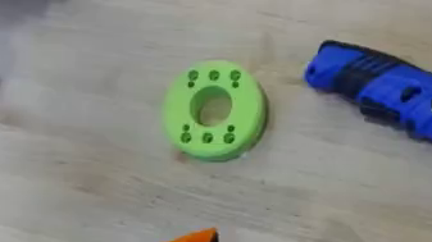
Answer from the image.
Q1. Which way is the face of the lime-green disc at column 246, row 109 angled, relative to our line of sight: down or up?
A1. Up.

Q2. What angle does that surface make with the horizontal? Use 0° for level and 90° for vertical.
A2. 1°.

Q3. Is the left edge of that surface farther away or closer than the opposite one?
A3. Farther away.

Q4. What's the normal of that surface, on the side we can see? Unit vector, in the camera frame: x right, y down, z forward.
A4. (-0.32, -0.37, -0.87)

